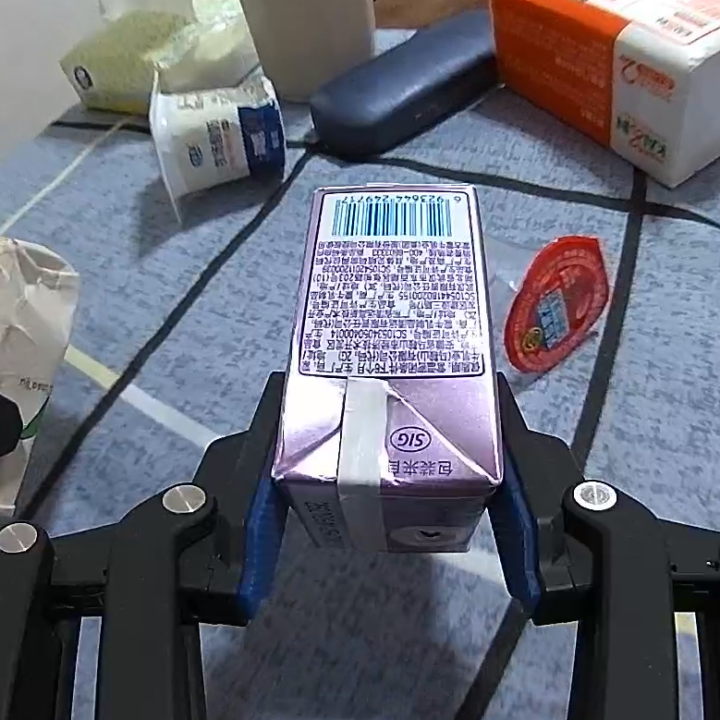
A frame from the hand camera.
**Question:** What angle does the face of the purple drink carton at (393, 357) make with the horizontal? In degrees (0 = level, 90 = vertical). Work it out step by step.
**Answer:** Normal (right, down, forward): [-0.10, -0.52, -0.85]
Up: [-0.18, -0.56, -0.81]
Result: 6°

